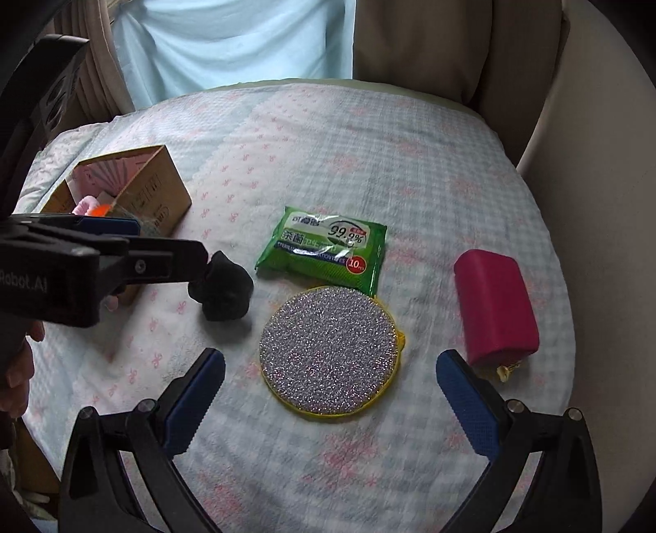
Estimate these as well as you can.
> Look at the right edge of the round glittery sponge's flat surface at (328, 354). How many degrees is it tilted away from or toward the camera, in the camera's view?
Toward by 8 degrees.
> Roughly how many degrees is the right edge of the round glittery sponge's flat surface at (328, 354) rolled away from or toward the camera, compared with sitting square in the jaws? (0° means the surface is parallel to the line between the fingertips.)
Toward by 8 degrees.
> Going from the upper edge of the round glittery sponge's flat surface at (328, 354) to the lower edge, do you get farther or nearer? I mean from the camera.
Nearer.
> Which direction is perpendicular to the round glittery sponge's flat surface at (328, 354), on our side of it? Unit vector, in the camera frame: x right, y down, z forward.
[-0.13, -0.56, -0.81]
